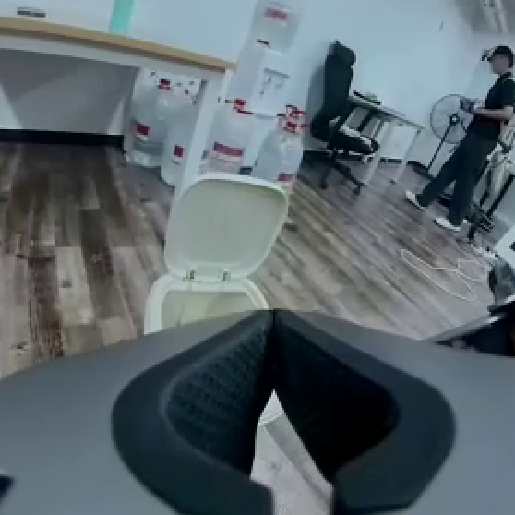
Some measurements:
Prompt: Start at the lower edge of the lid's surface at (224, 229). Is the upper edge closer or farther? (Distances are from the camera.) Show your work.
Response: Normal (right, down, forward): x=0.22, y=0.74, z=-0.63
Result: closer

